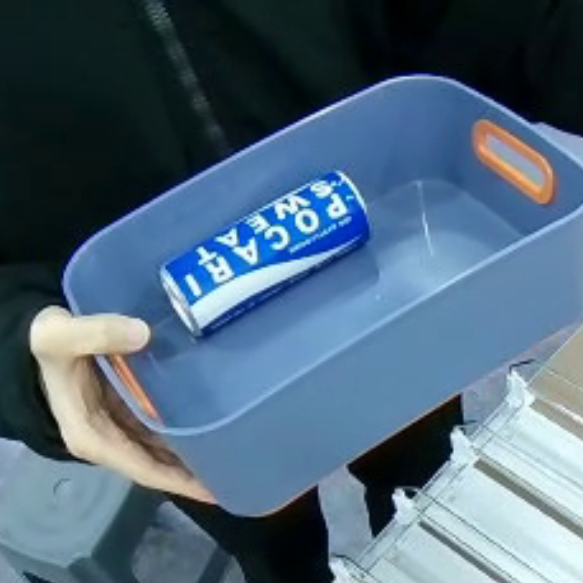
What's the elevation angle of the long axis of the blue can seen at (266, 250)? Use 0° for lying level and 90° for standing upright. 0°
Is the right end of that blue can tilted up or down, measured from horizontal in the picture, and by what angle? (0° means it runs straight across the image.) 32° up
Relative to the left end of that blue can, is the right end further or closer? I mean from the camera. Further
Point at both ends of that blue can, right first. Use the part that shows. (360, 195) and (174, 309)
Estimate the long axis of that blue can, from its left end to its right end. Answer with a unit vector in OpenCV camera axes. [0.83, -0.53, 0.16]
